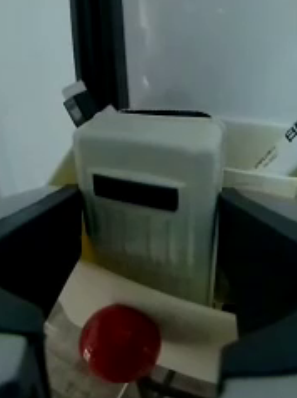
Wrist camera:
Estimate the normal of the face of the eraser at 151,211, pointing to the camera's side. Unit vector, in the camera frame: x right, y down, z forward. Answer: (-0.35, 0.55, -0.76)
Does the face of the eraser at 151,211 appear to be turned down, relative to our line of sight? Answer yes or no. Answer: Yes
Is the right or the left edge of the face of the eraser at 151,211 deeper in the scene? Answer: Left
